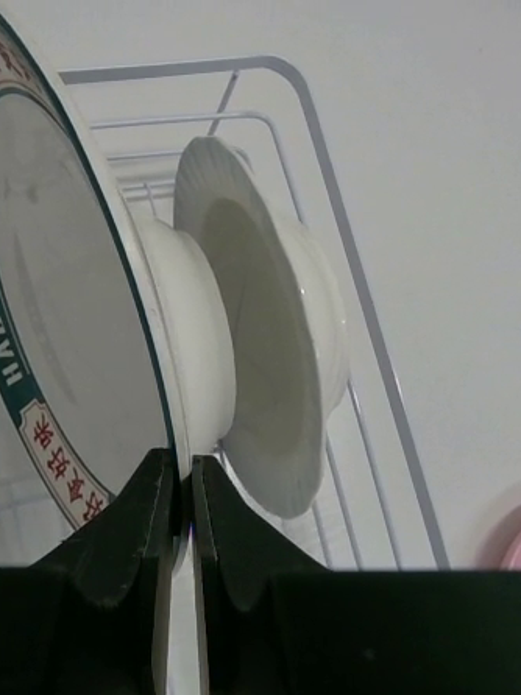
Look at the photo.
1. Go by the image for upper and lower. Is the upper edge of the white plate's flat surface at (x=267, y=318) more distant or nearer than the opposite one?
Nearer
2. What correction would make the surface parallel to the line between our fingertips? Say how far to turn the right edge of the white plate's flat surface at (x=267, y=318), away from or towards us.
Turn it 69° away from us
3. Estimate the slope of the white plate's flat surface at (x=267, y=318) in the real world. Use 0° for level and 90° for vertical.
86°
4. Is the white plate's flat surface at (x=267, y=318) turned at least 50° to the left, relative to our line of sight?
Yes
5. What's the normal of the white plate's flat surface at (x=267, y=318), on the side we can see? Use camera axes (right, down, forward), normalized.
[-0.90, 0.26, -0.36]
